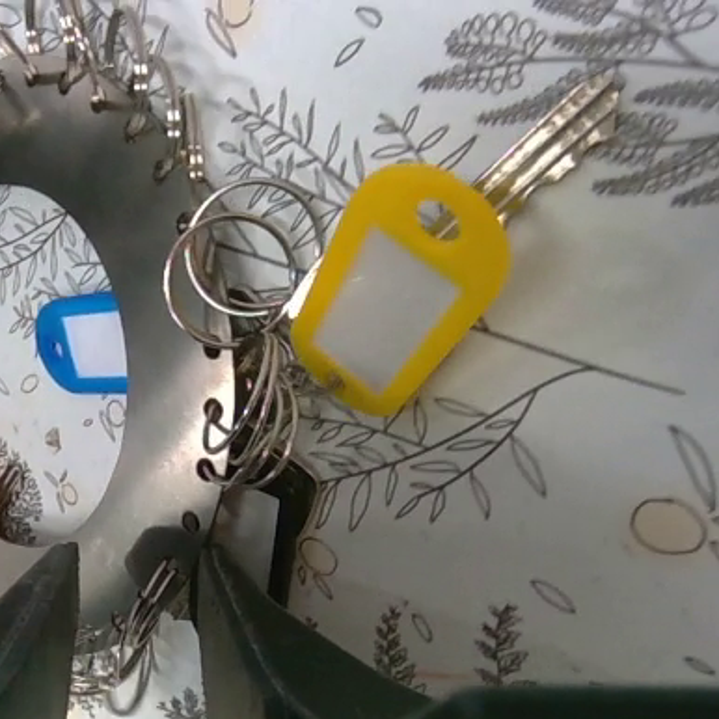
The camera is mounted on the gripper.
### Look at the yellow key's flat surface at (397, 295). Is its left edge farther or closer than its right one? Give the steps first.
Normal (right, down, forward): x=-0.39, y=0.37, z=-0.84
Result: Farther.

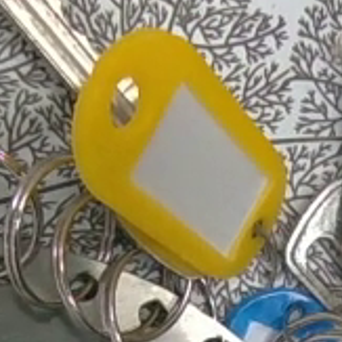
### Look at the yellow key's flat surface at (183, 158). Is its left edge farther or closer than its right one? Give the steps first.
Normal (right, down, forward): x=0.71, y=0.33, z=-0.62
Result: Closer.

